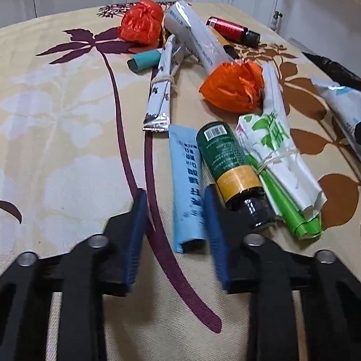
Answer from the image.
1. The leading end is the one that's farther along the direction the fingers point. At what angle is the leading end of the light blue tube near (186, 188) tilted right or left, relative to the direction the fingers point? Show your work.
Ends: upper (183, 124); lower (189, 252)
Axis, lower to upper (right, down, forward): (-0.02, -0.84, 0.54)
Fingers: (-0.03, -0.44, 0.90)
Result: 0°
